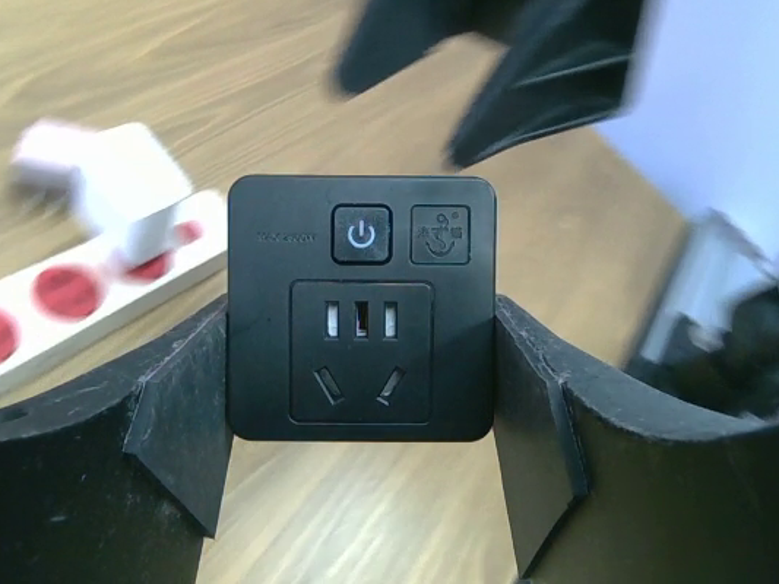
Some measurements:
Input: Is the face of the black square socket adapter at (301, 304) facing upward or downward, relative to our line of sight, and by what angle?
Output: down by 5 deg
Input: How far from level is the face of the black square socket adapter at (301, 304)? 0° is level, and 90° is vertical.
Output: 40 deg
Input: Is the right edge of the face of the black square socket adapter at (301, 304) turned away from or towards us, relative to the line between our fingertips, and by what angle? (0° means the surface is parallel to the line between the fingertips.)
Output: away by 2 deg
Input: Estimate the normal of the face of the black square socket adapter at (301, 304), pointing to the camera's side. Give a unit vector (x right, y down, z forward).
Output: (0.03, 0.06, -1.00)
